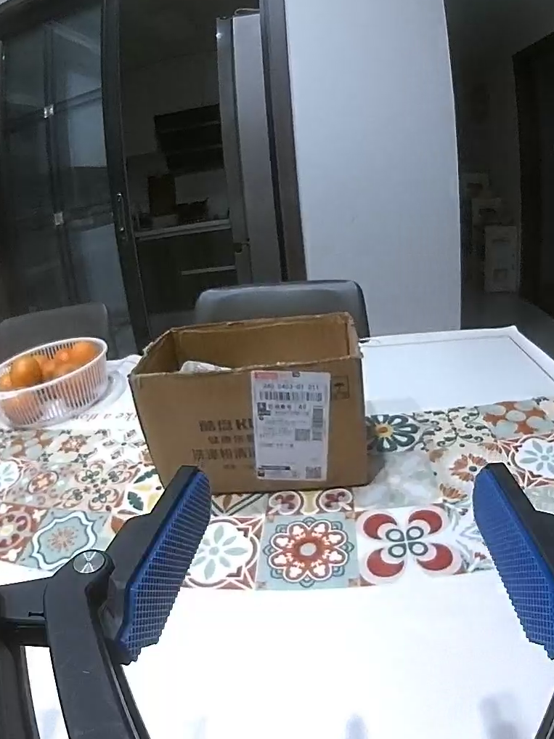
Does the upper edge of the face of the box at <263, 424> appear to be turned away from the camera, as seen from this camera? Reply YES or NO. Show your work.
Normal (right, down, forward): (-0.09, 0.42, -0.90)
Result: NO
